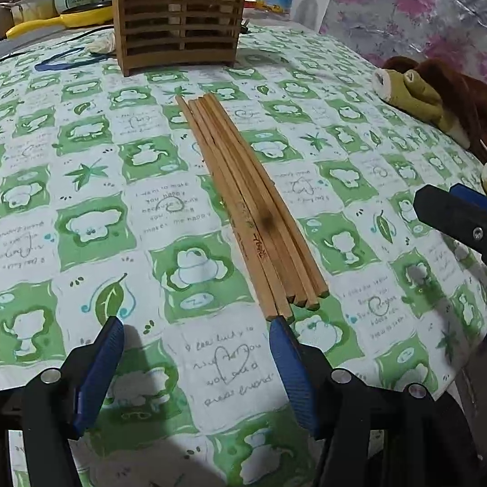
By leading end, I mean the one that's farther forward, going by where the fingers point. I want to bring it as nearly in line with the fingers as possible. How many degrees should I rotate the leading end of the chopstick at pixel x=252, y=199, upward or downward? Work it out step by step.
Ends: upper x=192, y=88; lower x=303, y=315
Axis, lower to upper (right, down, forward): x=-0.33, y=-0.83, z=0.46
Fingers: x=-0.17, y=-0.24, z=0.96
Result: Turn it 44 deg down
